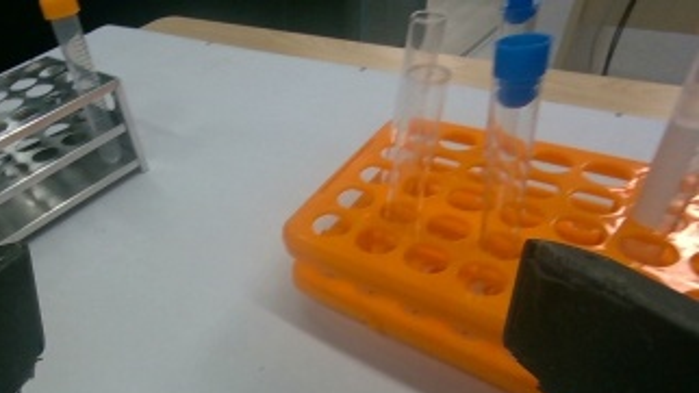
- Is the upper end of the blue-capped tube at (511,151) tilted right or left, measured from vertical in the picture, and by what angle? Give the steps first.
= Ends: upper (518,34); lower (504,257)
Result: 3° right.
